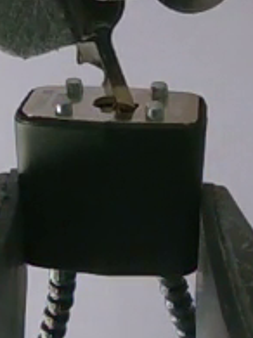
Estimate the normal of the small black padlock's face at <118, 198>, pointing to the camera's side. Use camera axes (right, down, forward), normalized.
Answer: x=-0.08, y=0.41, z=-0.91
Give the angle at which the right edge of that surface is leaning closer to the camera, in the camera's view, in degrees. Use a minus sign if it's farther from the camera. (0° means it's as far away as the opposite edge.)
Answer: 6
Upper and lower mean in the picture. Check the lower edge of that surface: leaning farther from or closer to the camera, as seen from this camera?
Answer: farther
